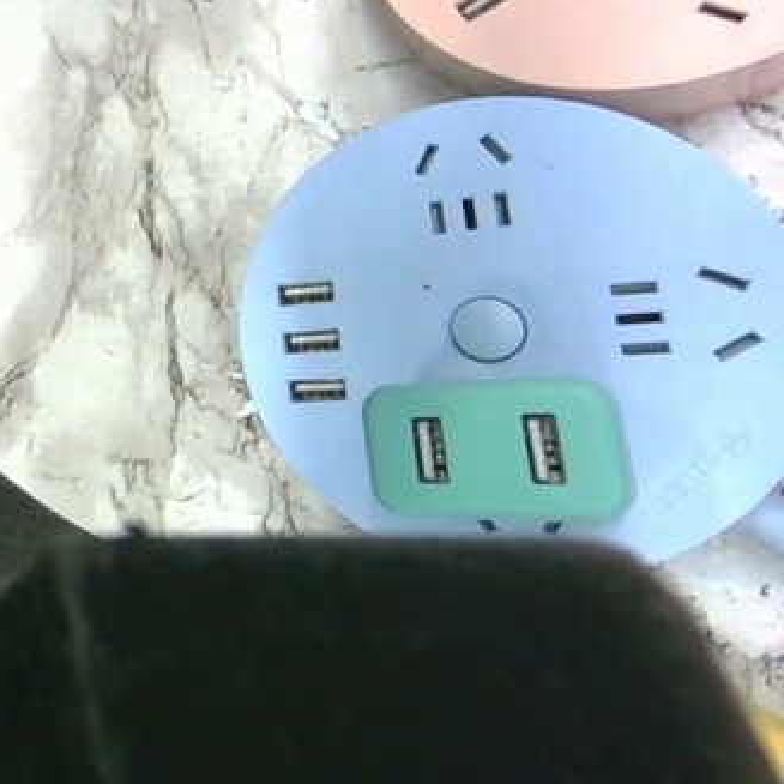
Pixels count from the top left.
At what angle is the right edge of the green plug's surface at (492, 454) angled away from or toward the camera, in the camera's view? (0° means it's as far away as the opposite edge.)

Toward by 4 degrees.

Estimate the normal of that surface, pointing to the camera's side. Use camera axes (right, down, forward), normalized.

[-0.14, -0.03, -0.99]

